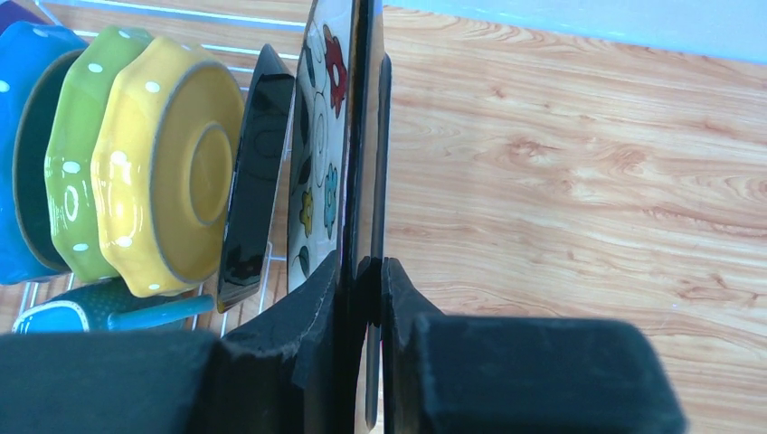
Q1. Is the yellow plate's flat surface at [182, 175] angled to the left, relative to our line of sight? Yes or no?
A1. No

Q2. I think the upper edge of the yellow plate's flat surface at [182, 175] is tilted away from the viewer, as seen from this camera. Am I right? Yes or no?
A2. No

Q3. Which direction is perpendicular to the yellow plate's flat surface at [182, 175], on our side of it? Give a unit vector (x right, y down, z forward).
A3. (0.99, 0.13, -0.01)

